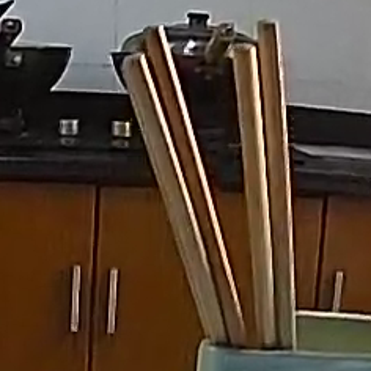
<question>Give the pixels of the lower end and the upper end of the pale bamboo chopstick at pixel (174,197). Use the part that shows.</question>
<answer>(218,340) and (128,56)</answer>
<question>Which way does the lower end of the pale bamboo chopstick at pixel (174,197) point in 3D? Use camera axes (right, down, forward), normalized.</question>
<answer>(0.26, 0.88, 0.40)</answer>
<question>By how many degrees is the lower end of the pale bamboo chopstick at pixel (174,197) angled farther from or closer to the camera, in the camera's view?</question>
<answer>25 deg farther</answer>
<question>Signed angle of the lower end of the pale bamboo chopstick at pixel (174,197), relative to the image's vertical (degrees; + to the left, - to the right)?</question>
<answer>-18</answer>
